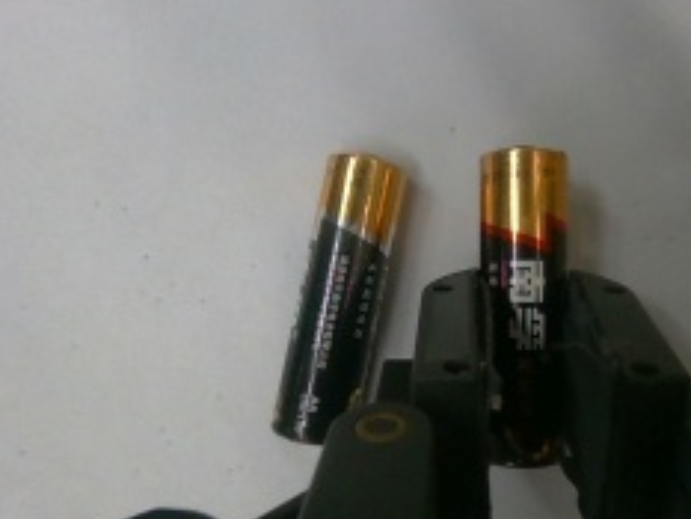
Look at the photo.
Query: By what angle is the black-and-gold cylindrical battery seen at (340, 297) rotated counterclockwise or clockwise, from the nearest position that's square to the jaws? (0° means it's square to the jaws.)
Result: 13 degrees clockwise
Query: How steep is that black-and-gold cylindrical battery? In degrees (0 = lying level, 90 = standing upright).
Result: 1 degree
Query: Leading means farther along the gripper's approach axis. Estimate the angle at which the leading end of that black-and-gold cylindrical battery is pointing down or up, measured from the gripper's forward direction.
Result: 70 degrees up
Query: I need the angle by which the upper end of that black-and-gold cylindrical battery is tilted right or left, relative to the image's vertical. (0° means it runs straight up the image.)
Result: 12 degrees right
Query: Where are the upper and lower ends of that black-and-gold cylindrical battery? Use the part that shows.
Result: (371, 155) and (308, 442)
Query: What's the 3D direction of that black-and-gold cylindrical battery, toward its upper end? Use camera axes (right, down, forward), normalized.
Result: (0.22, -0.98, 0.05)
